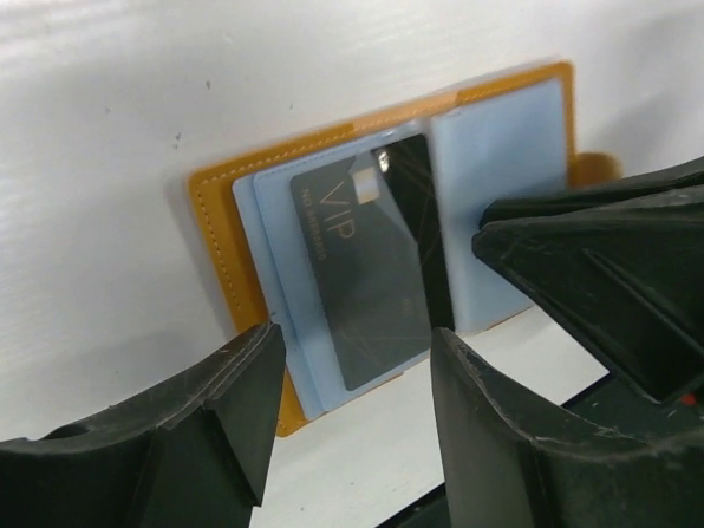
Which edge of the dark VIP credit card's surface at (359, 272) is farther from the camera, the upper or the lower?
Lower.
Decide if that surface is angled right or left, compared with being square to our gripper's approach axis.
Right.
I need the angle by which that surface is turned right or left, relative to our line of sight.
Right by 28°.
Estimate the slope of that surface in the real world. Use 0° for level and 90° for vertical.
3°.
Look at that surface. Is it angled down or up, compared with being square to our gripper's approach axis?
Up.
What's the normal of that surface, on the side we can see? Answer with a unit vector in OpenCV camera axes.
(0.44, 0.24, -0.86)
